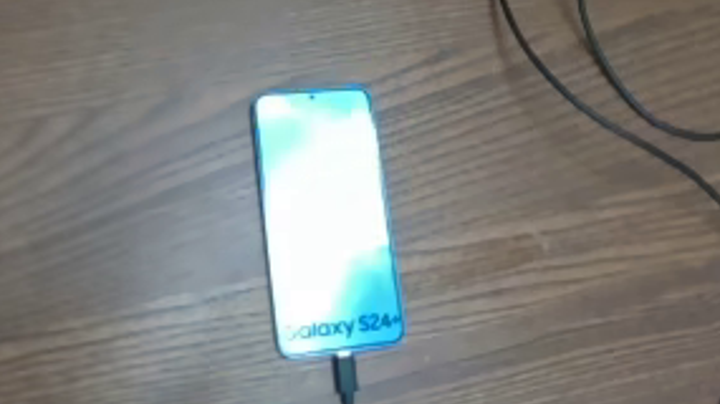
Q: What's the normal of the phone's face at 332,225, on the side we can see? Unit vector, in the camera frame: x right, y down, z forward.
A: [0.24, -0.17, -0.96]
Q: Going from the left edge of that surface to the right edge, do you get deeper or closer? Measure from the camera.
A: deeper
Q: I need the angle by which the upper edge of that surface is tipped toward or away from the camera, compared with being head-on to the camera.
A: 8° away
